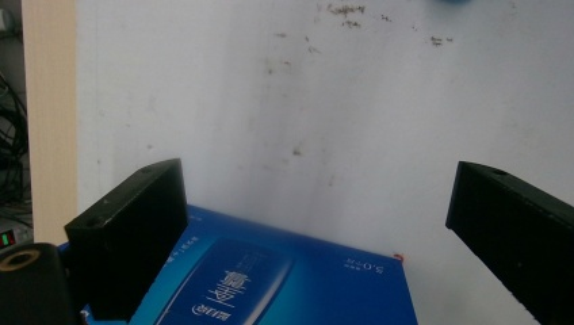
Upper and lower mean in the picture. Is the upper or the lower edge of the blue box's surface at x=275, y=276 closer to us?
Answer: Lower
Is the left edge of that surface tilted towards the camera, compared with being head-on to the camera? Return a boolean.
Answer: True
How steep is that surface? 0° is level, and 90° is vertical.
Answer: 89°
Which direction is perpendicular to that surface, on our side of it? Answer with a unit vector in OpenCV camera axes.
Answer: x=0.17, y=-0.96, z=-0.24
